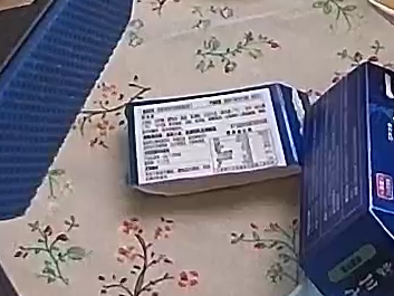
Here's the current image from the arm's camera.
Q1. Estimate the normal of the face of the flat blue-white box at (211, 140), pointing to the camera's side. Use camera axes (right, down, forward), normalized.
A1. [-0.19, -0.50, -0.84]

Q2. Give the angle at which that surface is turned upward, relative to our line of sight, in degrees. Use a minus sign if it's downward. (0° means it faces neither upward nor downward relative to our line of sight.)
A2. 31

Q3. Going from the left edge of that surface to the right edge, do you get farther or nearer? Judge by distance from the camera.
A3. Nearer.

